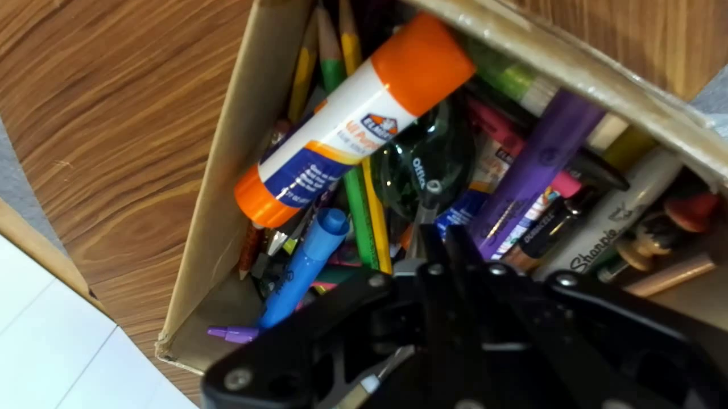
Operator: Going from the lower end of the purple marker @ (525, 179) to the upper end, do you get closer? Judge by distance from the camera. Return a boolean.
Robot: True
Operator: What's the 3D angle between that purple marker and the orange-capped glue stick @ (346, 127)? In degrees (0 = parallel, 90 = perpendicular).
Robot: 29 deg
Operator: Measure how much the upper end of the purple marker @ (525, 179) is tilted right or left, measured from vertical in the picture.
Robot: Right by 36 deg
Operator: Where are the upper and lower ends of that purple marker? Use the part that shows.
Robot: (584, 98) and (473, 252)
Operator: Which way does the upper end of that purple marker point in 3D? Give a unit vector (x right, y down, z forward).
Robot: [0.30, -0.72, -0.62]
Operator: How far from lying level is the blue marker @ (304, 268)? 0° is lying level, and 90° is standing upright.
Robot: 1 deg
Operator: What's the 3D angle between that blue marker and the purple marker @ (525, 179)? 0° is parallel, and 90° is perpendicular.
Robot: 9 deg
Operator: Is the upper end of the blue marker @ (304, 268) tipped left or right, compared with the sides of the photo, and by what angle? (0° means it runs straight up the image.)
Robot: Right by 33 deg
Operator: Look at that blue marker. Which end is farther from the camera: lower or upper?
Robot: The lower end
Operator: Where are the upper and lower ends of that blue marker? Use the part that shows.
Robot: (341, 211) and (264, 330)
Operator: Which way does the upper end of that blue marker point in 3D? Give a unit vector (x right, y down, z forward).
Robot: [0.45, -0.66, -0.60]
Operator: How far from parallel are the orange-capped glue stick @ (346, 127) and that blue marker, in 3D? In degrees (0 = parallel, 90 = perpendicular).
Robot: 20 deg
